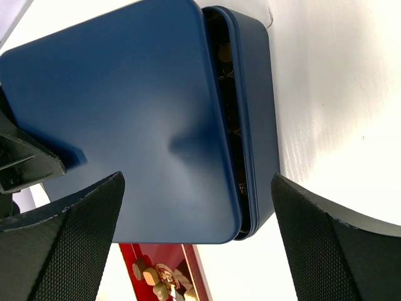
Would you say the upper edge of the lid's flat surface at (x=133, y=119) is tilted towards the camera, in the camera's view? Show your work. Normal (right, down, forward): (-0.34, 0.30, -0.89)
Result: Yes.
